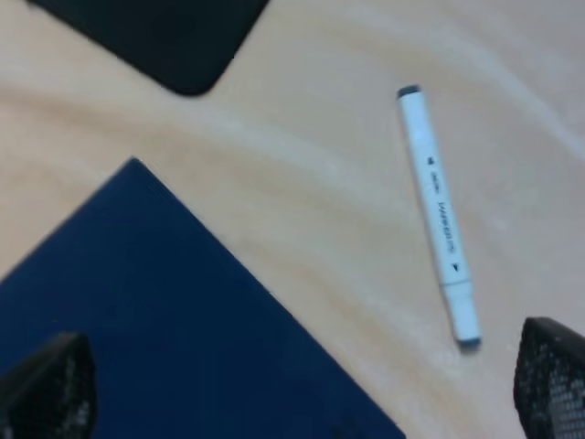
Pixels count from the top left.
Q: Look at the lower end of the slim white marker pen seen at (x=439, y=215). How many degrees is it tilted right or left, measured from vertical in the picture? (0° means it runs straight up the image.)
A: 13 deg right
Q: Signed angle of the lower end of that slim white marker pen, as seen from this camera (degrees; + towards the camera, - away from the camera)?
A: 1
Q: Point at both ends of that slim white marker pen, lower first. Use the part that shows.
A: (x=471, y=348) and (x=409, y=86)
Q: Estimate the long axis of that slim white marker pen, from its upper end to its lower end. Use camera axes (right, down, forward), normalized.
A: x=0.21, y=0.98, z=-0.06
